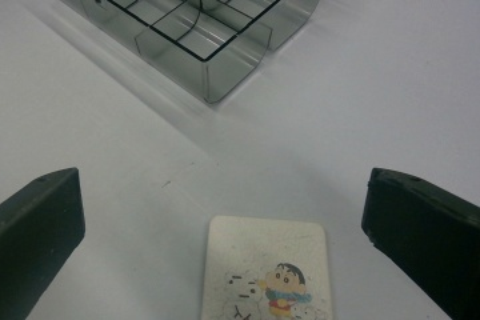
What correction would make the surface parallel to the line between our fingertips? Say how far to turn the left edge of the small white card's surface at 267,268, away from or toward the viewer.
turn it 3 degrees toward the viewer
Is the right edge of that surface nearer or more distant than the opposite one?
more distant
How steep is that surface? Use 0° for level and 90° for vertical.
2 degrees
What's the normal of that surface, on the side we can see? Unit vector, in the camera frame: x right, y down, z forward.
[0.09, -0.46, -0.88]
